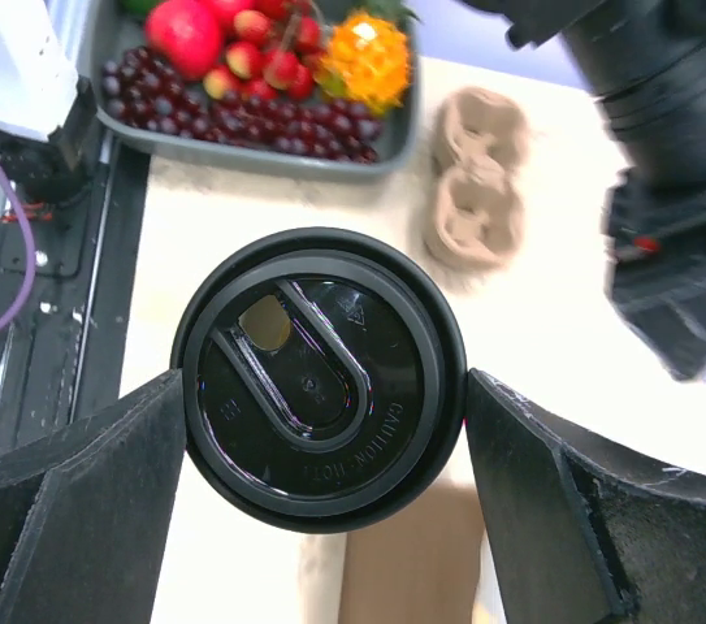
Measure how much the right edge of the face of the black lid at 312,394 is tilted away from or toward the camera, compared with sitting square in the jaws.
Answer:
7° toward.
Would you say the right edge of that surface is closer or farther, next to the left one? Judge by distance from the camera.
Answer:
Closer.
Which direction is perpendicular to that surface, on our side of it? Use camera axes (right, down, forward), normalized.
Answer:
(-0.08, 0.02, -1.00)
